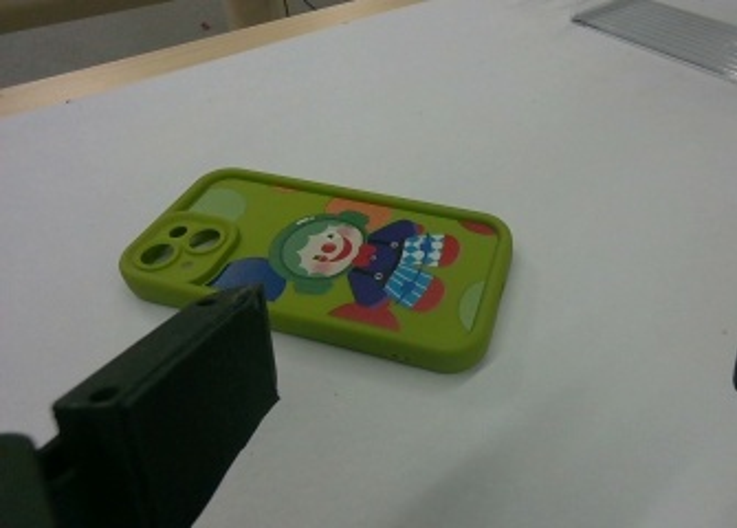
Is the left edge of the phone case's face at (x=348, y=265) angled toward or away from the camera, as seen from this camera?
away from the camera
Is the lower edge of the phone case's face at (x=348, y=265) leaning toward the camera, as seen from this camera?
yes
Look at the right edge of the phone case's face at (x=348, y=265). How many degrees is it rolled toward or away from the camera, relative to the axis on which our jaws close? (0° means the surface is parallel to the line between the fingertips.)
away from the camera by 2°
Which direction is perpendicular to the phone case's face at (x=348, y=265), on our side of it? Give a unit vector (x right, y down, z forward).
x=-0.12, y=-0.68, z=-0.72
